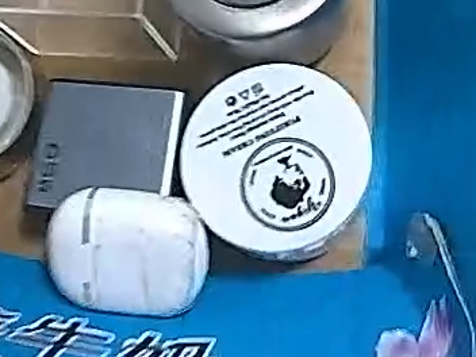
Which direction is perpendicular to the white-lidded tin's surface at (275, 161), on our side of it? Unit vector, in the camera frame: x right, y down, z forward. (-0.15, -0.19, -0.97)
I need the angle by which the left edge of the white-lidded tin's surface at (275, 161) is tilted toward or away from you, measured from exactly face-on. 6° away
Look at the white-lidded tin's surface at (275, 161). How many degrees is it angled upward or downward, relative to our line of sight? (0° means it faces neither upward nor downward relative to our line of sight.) 12° up
